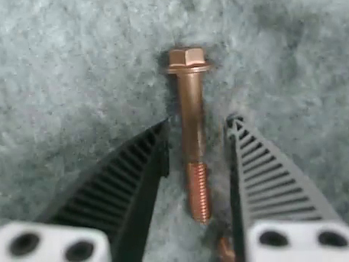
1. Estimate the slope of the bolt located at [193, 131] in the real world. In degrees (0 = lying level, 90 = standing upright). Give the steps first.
Ends: upper [187, 47]; lower [200, 223]
Axis, lower to upper (right, down, forward): [-0.08, -0.95, -0.29]
Up: [-0.13, 0.18, -0.98]
Result: 7 degrees
